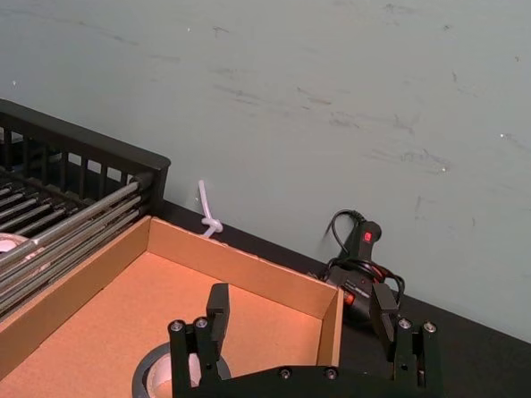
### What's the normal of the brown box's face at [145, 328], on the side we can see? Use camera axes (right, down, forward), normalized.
x=0.25, y=-0.87, z=-0.43

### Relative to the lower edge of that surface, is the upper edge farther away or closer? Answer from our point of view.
farther away

